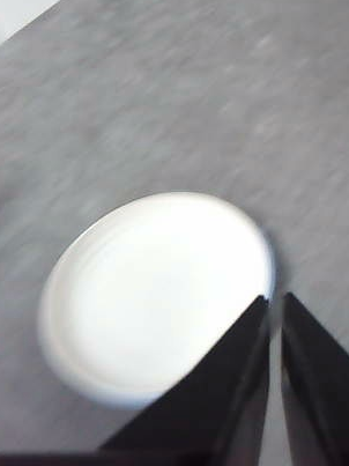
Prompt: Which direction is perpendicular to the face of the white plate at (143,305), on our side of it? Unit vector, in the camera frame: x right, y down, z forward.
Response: (-0.30, -0.56, -0.78)

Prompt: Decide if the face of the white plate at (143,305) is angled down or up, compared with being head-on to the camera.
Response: up

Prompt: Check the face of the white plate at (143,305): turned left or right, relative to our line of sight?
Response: left

